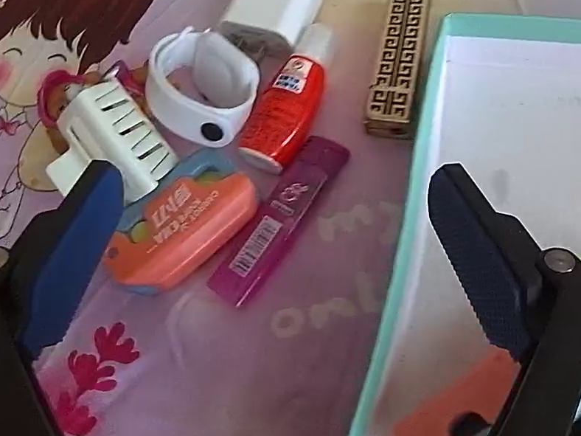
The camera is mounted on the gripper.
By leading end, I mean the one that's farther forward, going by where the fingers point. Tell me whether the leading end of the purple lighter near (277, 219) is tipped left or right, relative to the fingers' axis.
right
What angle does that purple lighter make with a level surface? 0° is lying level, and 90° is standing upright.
1°
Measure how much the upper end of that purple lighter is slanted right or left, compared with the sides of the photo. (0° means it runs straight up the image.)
right by 34°
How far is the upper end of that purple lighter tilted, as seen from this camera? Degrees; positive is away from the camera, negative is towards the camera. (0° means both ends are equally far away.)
8
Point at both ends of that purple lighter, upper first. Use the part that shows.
(330, 138) and (222, 298)
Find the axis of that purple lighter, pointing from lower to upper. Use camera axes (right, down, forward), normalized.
[0.53, -0.83, 0.14]
